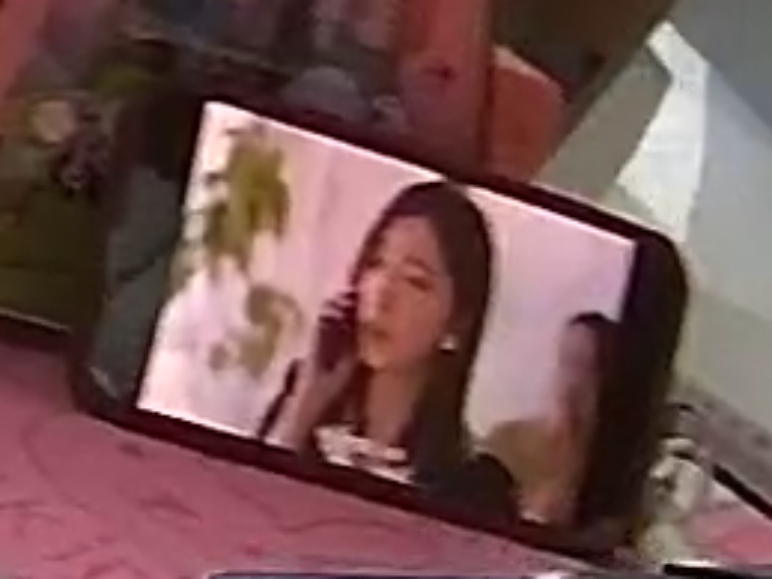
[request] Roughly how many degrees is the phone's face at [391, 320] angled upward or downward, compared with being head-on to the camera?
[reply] 3 degrees down
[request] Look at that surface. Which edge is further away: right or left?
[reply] right
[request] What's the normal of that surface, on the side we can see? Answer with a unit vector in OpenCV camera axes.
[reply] [0.41, 0.04, -0.91]
